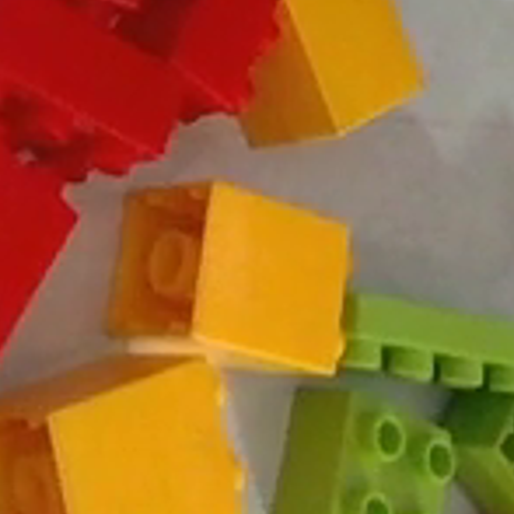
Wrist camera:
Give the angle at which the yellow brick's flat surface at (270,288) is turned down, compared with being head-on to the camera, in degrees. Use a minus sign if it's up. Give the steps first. Normal (right, down, forward): x=0.63, y=-0.04, z=-0.77
Result: -2
